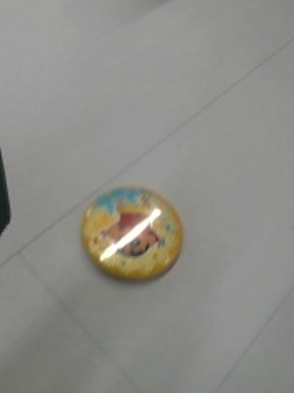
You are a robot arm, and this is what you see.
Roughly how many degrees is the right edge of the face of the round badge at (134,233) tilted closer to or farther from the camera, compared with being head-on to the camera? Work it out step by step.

Normal (right, down, forward): [0.13, -0.50, -0.86]
Result: Farther by 6 deg

